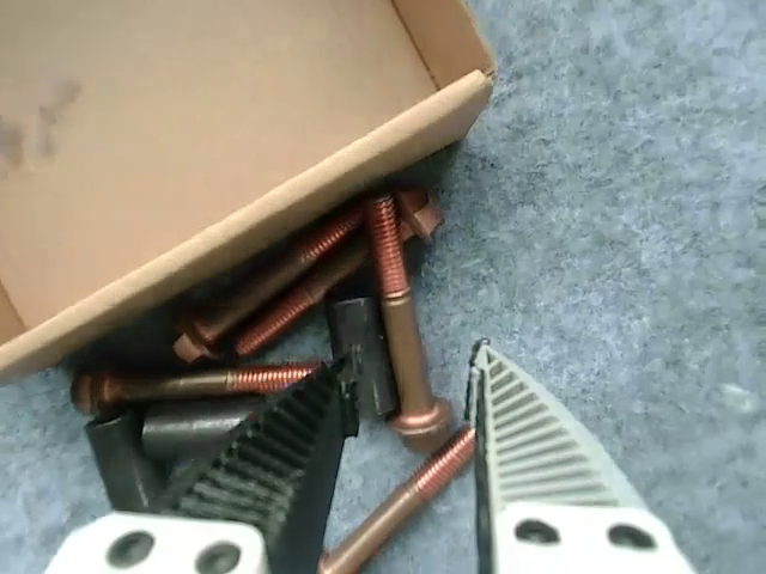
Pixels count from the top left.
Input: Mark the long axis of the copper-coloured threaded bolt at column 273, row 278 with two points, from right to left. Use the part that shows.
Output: column 363, row 208 and column 177, row 354
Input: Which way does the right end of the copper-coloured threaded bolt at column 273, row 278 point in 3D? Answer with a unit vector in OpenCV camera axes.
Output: (0.79, -0.61, -0.04)
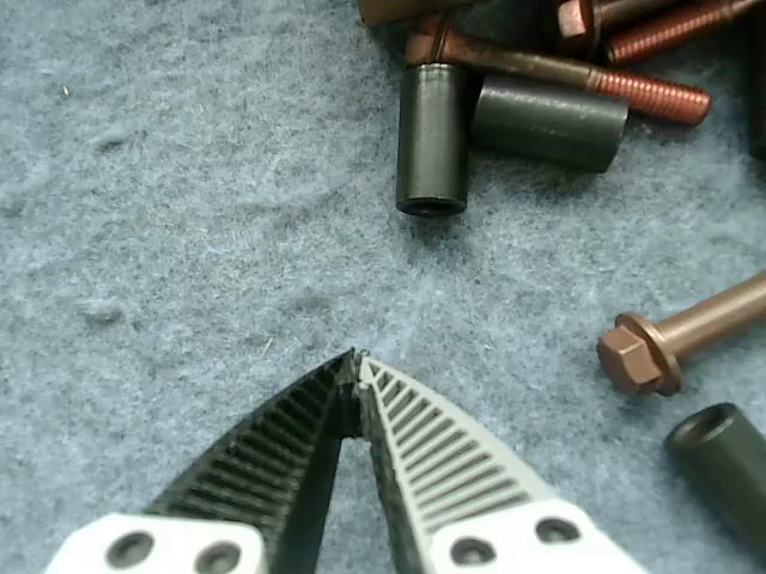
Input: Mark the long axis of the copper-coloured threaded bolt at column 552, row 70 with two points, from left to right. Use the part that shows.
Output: column 409, row 36 and column 709, row 108
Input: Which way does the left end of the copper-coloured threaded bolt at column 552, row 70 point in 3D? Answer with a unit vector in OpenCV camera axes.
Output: (-0.96, -0.28, 0.10)
